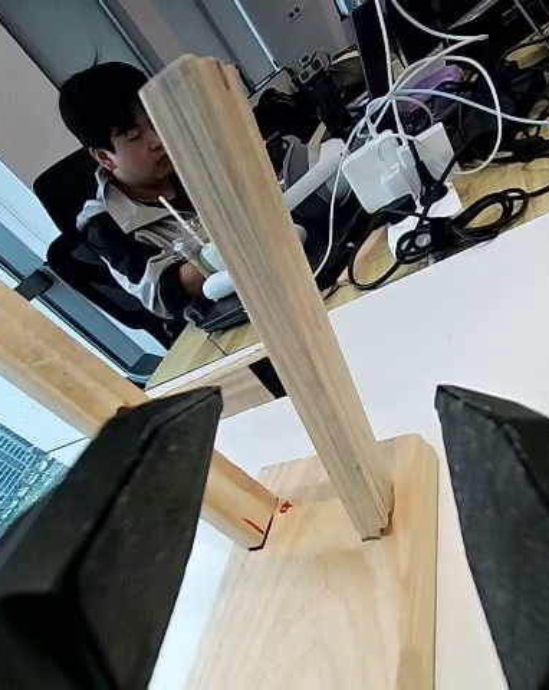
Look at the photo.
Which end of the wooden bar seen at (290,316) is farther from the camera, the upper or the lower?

The lower end.

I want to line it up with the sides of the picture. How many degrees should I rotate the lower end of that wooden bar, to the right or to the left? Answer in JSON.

{"turn": "left", "degrees": 23}

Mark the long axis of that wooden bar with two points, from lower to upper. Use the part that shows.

(383,534) and (179,58)

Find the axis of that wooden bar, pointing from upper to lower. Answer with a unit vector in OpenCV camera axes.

(0.38, 0.84, 0.39)

